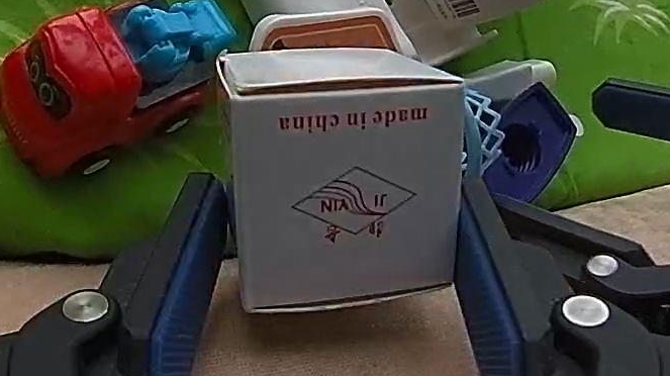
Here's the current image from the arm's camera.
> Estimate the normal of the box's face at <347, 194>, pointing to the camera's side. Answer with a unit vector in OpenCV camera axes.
[0.17, 0.30, -0.94]
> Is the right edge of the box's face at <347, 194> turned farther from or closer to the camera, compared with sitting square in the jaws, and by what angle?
9 deg farther.
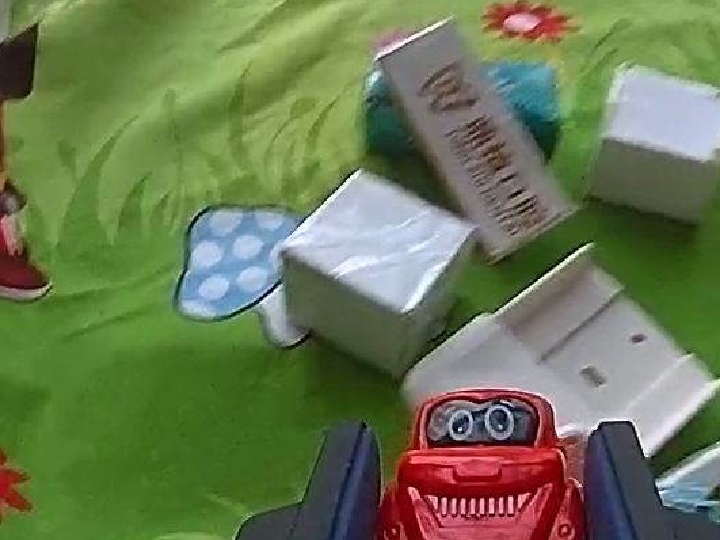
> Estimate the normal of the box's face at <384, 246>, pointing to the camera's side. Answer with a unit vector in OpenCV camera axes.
[0.03, -0.62, -0.79]
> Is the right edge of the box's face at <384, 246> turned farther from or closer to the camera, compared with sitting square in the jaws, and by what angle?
7 deg farther.
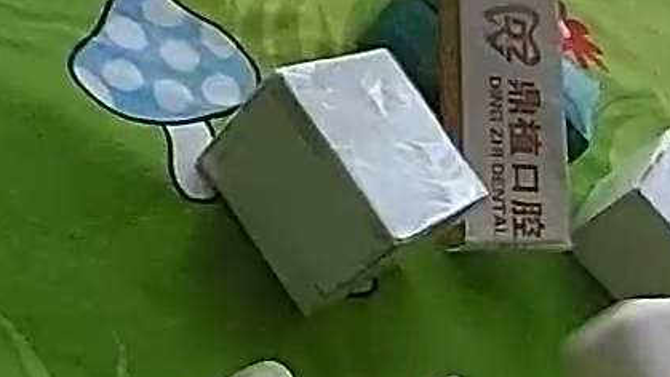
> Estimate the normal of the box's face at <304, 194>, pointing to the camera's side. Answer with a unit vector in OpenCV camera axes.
[-0.57, 0.25, -0.78]
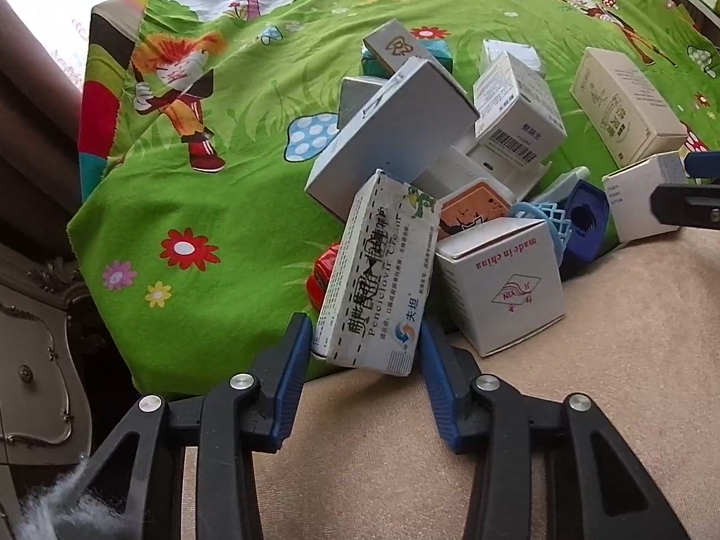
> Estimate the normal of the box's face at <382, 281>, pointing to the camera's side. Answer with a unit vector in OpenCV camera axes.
[0.33, -0.15, -0.93]
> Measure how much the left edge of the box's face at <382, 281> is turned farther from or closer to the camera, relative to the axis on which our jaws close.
19 deg closer.
